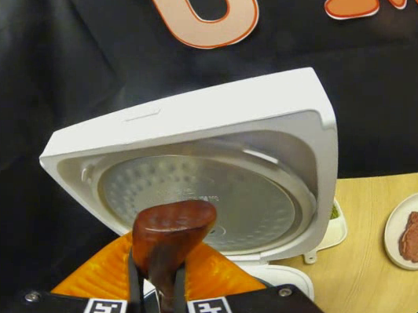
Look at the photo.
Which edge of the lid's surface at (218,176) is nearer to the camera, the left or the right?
Right
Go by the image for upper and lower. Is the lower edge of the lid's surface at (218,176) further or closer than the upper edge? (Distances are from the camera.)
Further
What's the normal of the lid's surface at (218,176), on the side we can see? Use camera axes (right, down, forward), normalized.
x=-0.20, y=0.69, z=-0.69
